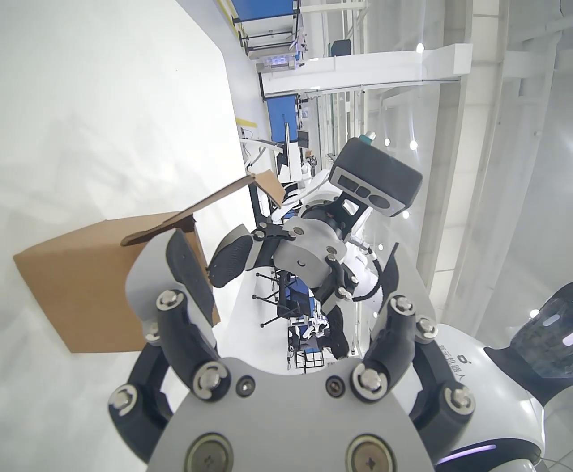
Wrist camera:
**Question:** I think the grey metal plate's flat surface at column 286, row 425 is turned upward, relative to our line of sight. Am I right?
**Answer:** yes

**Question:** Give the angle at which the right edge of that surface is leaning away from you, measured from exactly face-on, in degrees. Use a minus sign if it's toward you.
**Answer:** -1

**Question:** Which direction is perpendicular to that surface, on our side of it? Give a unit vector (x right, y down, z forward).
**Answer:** [-0.01, -0.78, -0.62]

